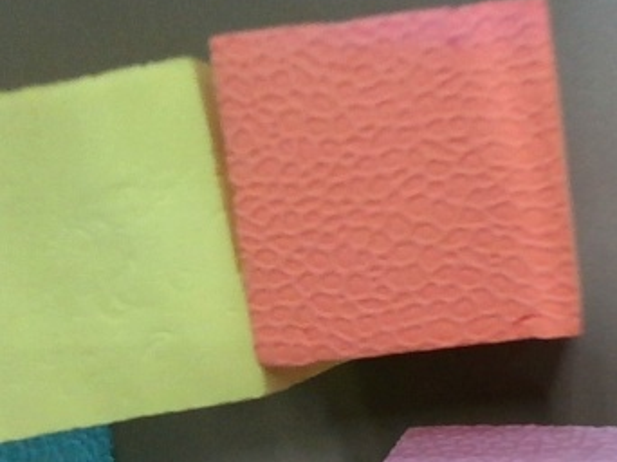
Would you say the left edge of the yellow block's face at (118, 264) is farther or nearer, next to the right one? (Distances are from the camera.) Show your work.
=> Normal (right, down, forward): [-0.35, -0.02, -0.94]
Result: Farther
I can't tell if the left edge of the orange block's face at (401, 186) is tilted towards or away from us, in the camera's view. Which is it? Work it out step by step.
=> Normal (right, down, forward): [-0.41, -0.02, -0.91]
Result: Away
